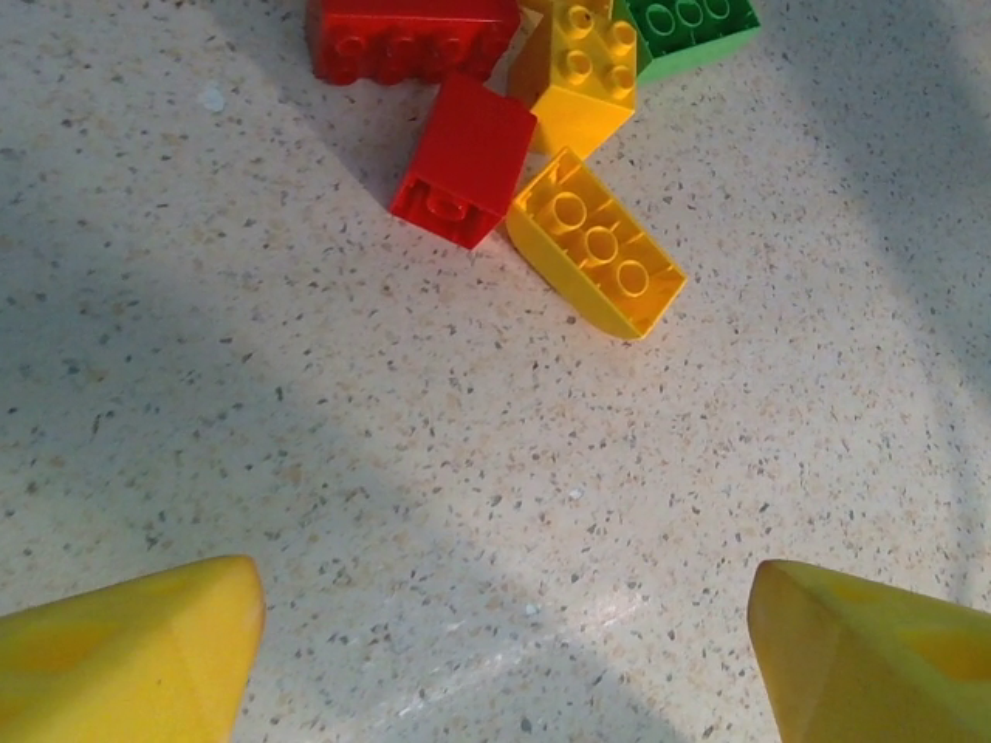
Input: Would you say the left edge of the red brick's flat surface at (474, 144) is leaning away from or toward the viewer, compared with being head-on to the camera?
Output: Toward
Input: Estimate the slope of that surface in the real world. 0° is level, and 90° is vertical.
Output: 0°
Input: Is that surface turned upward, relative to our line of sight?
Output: Yep
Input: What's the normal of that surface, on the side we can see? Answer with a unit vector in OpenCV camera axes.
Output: x=0.35, y=-0.13, z=-0.93
